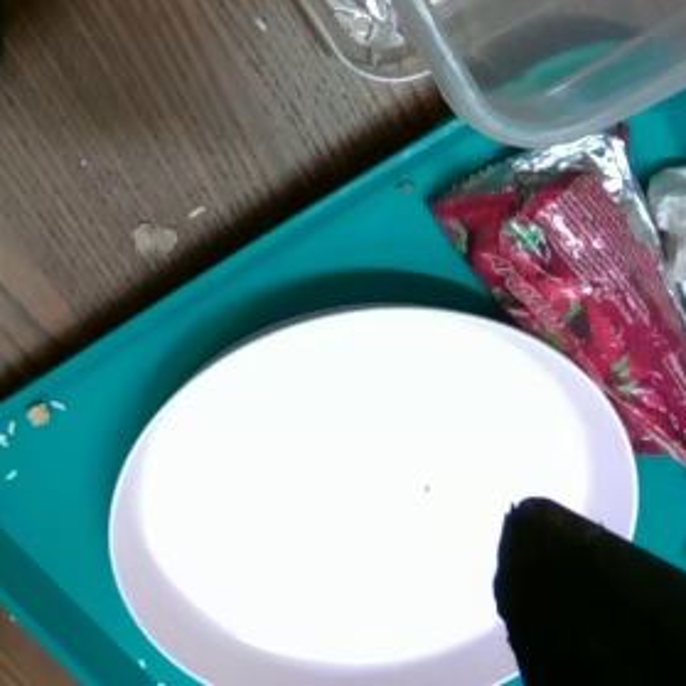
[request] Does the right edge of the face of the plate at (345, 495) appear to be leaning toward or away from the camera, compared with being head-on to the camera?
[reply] Away from the camera.
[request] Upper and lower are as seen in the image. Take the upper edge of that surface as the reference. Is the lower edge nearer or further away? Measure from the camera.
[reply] Further away.
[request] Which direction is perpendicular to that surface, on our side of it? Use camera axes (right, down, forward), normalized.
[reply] (0.21, 0.49, -0.84)
